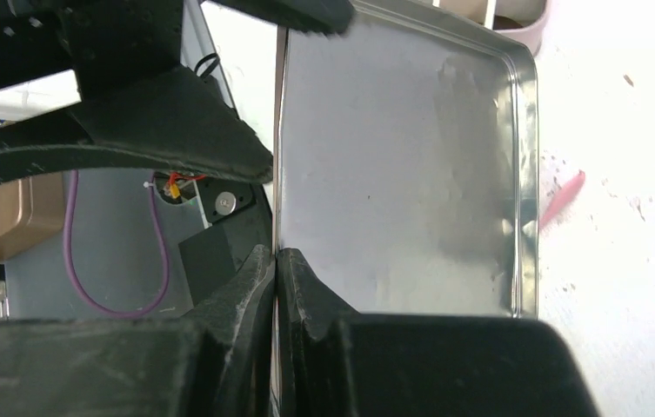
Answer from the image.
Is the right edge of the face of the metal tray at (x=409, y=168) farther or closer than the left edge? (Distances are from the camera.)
Farther.
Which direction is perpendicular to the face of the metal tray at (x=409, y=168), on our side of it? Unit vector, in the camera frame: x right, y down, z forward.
[0.58, -0.02, -0.82]
